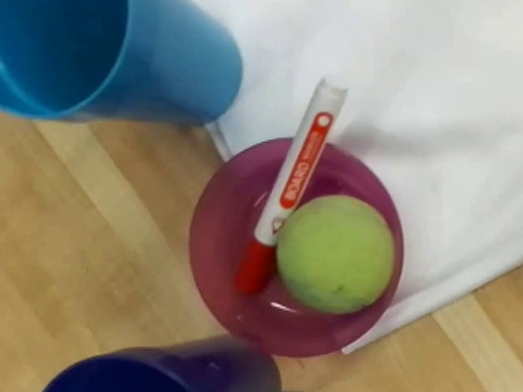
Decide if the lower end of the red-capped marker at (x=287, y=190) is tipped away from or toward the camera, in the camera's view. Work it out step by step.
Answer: Ends: lower (x=242, y=292); upper (x=334, y=84)
Axis, upper to lower (right, down, forward): [-0.34, 0.78, 0.52]
Result: away from the camera
